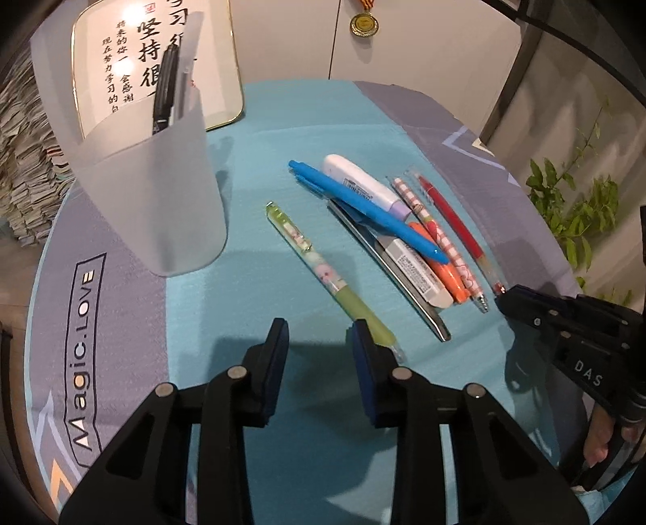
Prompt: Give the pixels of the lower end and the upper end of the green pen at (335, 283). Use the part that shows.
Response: (405, 360) and (265, 205)

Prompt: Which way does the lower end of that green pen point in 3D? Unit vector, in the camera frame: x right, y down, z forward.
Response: (0.64, 0.70, -0.32)

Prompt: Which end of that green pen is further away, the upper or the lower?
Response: the upper end

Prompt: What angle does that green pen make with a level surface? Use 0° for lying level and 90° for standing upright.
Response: 1 degree

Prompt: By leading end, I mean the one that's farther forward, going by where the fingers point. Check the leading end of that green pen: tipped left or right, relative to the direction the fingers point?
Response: left

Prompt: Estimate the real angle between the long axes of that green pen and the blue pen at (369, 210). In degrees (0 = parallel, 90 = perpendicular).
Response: 10 degrees

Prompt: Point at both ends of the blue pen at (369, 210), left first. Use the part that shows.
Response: (288, 164) and (448, 263)

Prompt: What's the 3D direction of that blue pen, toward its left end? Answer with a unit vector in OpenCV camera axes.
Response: (-0.75, -0.57, 0.34)

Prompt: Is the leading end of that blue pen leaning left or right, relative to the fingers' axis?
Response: left

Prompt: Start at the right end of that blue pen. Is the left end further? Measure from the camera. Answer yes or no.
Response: yes

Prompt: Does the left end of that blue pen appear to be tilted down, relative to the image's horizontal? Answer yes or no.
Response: no

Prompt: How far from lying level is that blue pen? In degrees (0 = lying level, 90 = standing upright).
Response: 4 degrees

